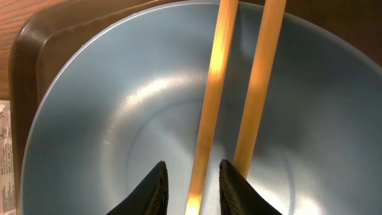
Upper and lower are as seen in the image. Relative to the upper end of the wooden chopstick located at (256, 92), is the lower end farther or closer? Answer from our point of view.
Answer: Farther
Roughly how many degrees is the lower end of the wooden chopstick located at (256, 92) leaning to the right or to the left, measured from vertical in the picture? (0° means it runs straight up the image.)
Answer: Left by 12 degrees
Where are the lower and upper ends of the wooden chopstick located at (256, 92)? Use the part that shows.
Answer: (238, 175) and (276, 0)
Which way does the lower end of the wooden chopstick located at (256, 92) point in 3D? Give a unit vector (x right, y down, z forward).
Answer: x=-0.12, y=0.95, z=0.27
